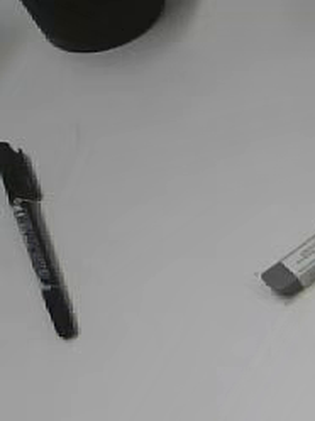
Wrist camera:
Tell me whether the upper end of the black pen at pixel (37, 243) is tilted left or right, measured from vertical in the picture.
Left

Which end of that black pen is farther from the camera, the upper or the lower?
The upper end

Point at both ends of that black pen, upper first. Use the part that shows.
(6, 142) and (67, 338)

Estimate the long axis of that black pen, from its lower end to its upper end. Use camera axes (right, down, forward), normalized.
x=-0.23, y=-0.67, z=0.71

